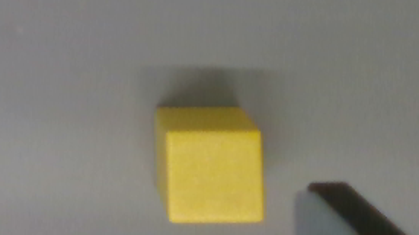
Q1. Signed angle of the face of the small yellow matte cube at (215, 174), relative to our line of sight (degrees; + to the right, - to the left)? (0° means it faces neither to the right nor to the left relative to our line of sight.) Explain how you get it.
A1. Normal (right, down, forward): x=0.20, y=0.19, z=-0.96
Result: 12

